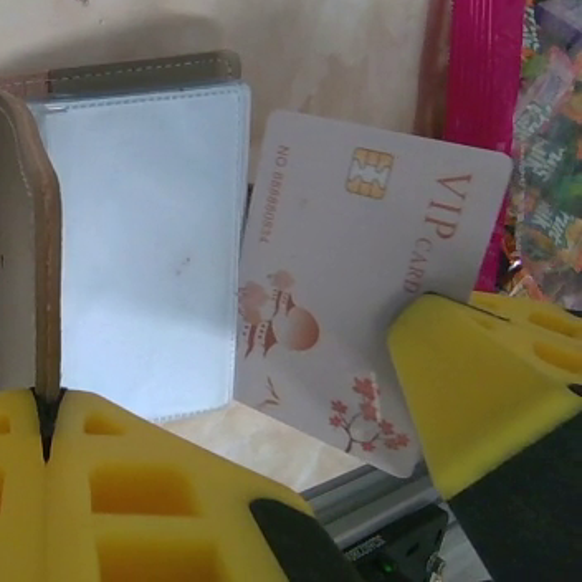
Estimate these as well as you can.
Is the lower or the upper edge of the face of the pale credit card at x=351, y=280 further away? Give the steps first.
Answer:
Normal (right, down, forward): x=-0.31, y=0.28, z=-0.91
Result: Lower.
